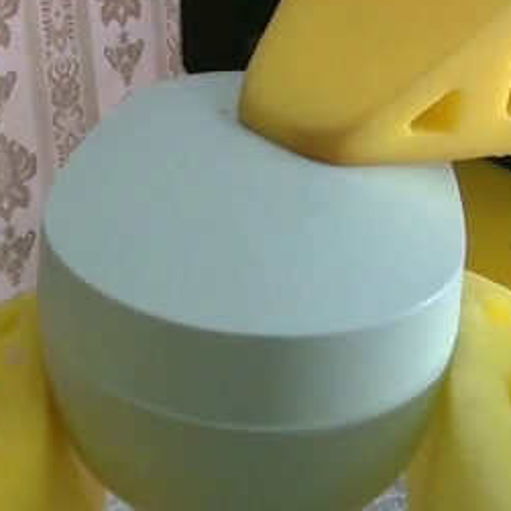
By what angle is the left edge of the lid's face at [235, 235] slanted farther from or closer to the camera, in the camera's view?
closer by 4 deg
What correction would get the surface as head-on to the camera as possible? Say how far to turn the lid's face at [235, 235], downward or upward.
turn it down by 49 deg
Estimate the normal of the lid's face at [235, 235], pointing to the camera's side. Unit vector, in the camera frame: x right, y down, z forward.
x=0.06, y=-0.74, z=-0.67
